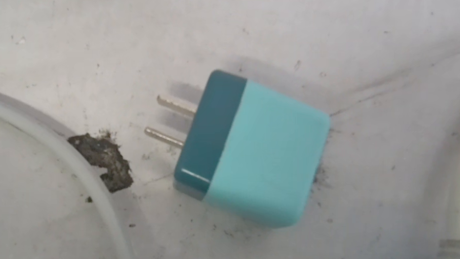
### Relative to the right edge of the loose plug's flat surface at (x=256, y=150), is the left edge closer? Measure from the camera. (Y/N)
Y

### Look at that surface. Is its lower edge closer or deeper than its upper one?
closer

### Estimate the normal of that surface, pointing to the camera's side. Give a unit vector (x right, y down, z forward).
x=0.19, y=-0.30, z=-0.93

